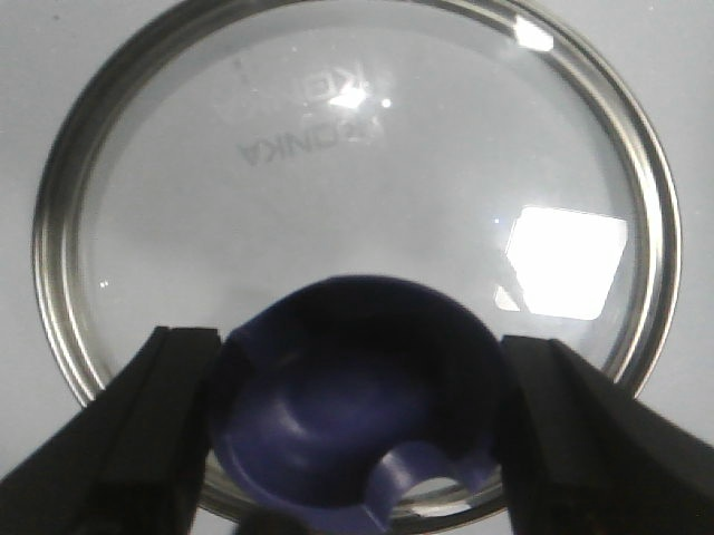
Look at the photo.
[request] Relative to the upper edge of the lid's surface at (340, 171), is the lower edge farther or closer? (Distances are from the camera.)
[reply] farther
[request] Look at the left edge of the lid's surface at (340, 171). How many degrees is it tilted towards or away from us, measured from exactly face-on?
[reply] 2 deg away from us
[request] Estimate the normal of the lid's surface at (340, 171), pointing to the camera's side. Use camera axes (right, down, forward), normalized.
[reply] x=0.00, y=0.38, z=-0.93
